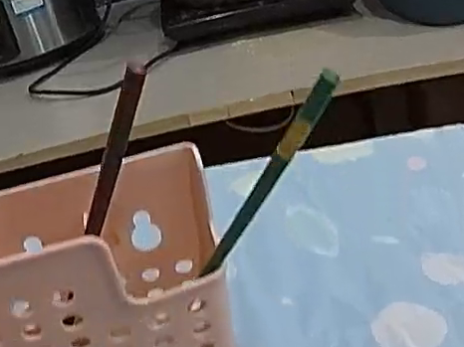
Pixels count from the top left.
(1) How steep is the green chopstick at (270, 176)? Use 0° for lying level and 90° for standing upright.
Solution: 55°
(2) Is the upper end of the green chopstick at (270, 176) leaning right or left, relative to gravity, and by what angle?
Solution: right by 33°
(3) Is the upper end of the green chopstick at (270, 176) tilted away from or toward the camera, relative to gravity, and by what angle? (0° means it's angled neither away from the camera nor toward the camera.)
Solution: toward the camera by 14°
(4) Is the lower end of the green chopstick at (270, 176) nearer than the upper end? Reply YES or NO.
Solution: NO
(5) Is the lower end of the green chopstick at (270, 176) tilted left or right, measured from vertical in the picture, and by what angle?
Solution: left by 33°
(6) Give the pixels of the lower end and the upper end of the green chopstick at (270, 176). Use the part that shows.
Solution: (202, 278) and (334, 72)
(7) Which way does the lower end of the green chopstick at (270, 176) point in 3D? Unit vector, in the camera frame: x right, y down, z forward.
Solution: x=-0.40, y=0.68, z=0.61
